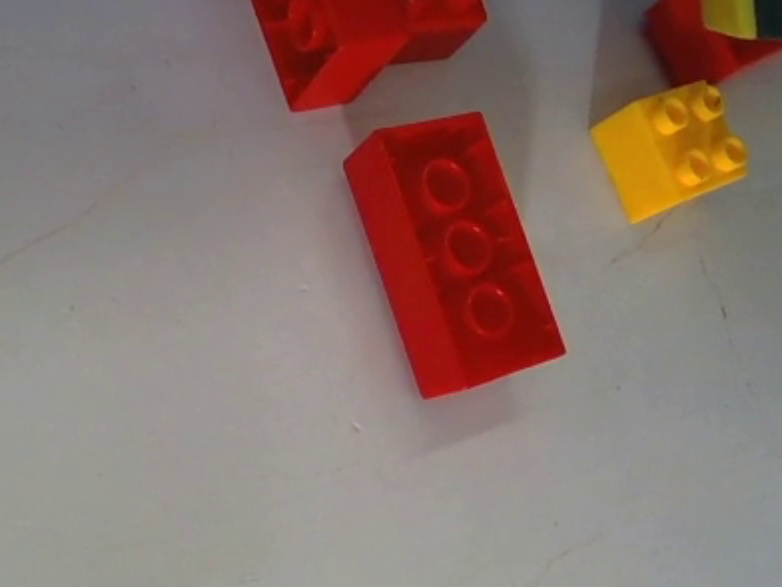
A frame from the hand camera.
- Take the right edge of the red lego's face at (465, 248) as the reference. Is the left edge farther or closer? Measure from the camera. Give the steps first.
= Normal (right, down, forward): x=0.50, y=-0.27, z=-0.83
Result: Closer.
